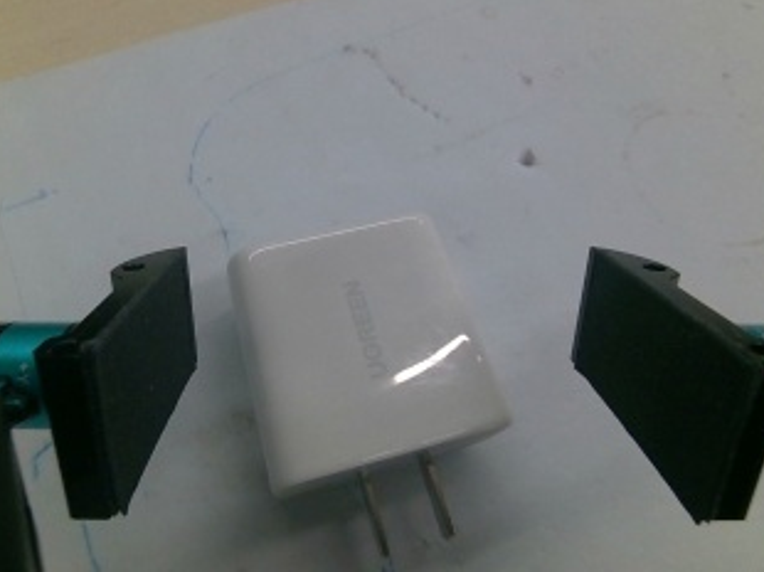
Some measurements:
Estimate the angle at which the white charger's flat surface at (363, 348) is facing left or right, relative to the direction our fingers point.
right by 4 degrees
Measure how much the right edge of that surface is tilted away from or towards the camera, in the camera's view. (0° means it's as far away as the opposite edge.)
away by 5 degrees
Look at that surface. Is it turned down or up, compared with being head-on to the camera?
up
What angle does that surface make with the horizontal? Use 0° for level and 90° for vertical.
2 degrees
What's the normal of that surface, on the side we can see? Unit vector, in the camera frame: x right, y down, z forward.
x=0.12, y=-0.40, z=-0.91
